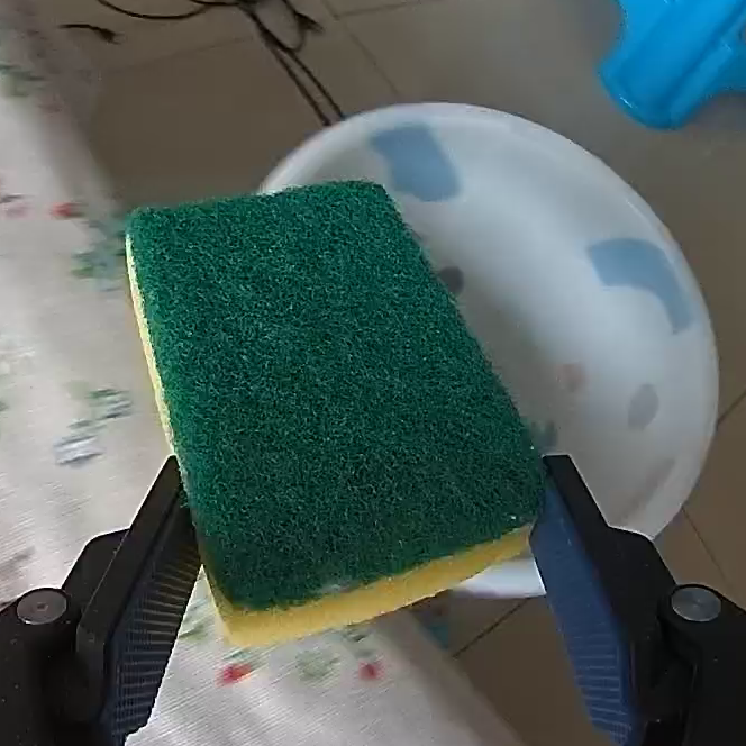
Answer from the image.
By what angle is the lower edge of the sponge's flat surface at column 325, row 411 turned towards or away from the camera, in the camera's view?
towards by 31 degrees

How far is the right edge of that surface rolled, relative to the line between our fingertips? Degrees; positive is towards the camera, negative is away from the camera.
-7

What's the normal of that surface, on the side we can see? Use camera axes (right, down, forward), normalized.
[0.13, -0.56, -0.82]

